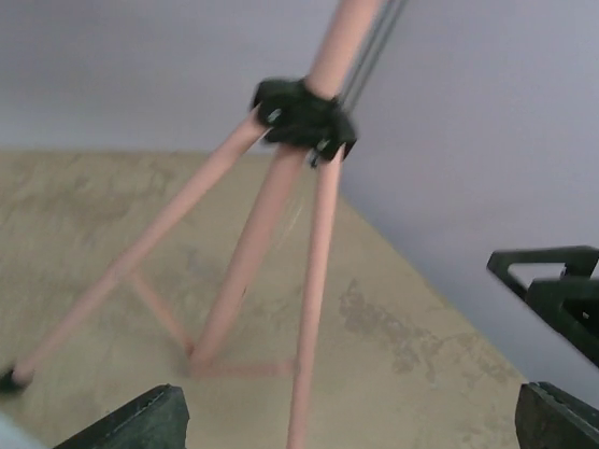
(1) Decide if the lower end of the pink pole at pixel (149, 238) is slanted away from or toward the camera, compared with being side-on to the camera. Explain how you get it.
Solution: Ends: lower (14, 381); upper (261, 119)
Axis, upper to lower (right, down, forward): x=-0.70, y=0.63, z=0.33
Result: Away from the camera
